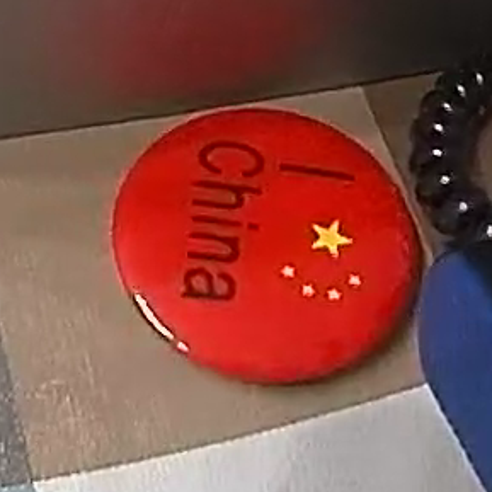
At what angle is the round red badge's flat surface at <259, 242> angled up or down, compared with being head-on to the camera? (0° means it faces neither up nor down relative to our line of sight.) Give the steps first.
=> Normal (right, down, forward): x=0.18, y=-0.48, z=-0.86
Result: 29° up
